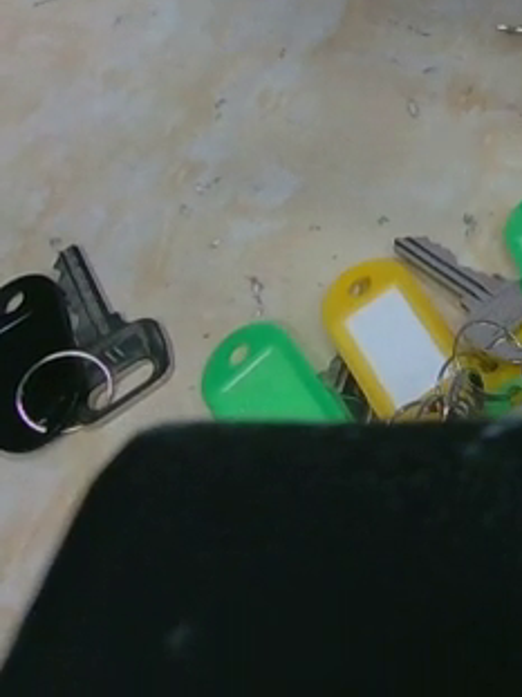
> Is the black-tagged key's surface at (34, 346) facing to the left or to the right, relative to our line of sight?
Left.
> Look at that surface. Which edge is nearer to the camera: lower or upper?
Lower.
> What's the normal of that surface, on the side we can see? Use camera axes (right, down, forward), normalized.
x=-0.49, y=-0.43, z=-0.76
